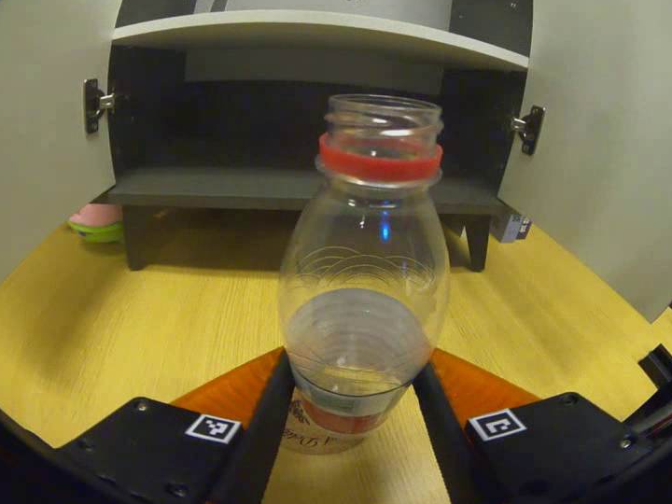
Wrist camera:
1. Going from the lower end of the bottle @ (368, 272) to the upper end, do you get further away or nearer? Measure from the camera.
Nearer.
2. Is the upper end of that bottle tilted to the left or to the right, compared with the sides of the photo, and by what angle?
7 deg right.
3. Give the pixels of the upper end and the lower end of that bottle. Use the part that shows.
(387, 95) and (342, 446)
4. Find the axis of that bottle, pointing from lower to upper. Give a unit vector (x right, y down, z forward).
x=0.07, y=-0.93, z=-0.35
